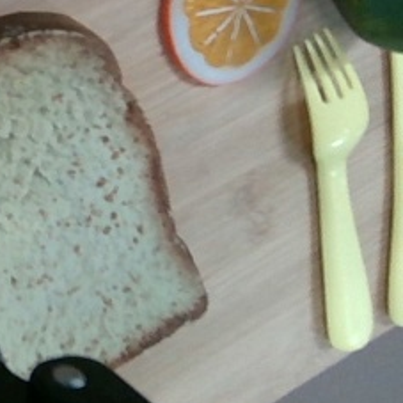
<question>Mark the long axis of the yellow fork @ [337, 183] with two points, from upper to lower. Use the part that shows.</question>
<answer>[326, 29] and [349, 350]</answer>
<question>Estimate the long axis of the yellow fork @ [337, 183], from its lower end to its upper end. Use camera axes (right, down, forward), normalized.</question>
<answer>(-0.08, -0.73, -0.68)</answer>
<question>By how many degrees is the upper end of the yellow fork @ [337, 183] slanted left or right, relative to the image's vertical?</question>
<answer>4 deg left</answer>
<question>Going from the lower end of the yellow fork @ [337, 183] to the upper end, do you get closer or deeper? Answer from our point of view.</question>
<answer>closer</answer>
